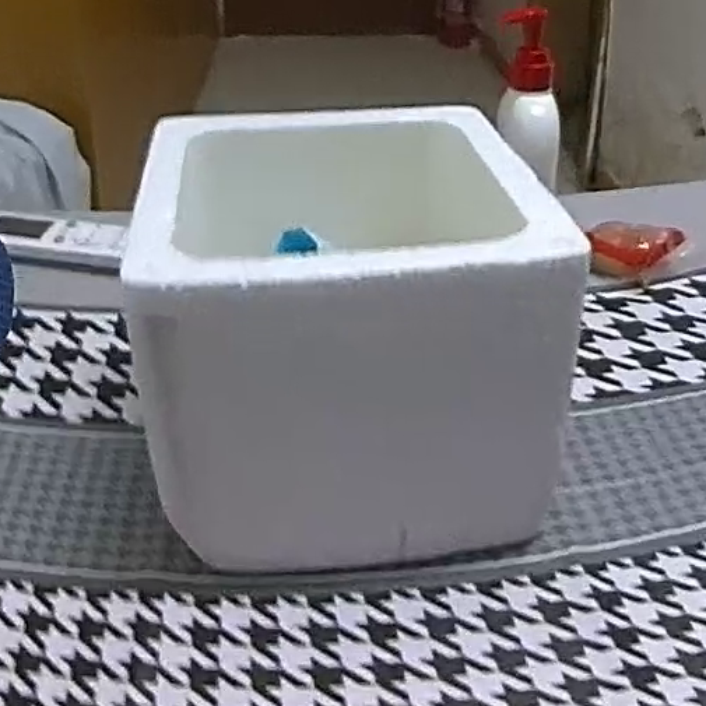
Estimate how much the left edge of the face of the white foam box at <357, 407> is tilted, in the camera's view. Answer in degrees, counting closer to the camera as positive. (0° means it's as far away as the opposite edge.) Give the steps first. Normal (right, down, forward): [0.14, 0.57, -0.81]
Result: 10
